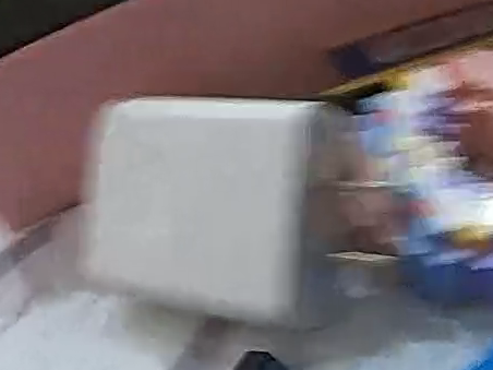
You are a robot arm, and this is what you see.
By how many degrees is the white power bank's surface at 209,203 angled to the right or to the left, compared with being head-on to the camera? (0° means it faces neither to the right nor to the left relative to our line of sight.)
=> to the left by 35 degrees
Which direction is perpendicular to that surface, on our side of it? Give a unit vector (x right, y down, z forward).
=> (-0.53, -0.05, -0.85)
